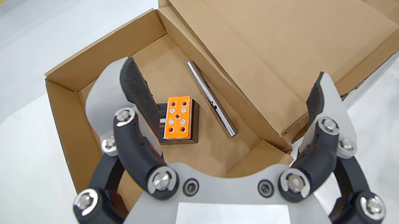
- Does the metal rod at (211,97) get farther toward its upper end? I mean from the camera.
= Yes
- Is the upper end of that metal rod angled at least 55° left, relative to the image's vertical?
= No
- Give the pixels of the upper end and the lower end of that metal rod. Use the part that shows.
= (188,61) and (235,135)
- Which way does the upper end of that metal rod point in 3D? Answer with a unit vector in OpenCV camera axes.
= (-0.48, -0.81, 0.33)
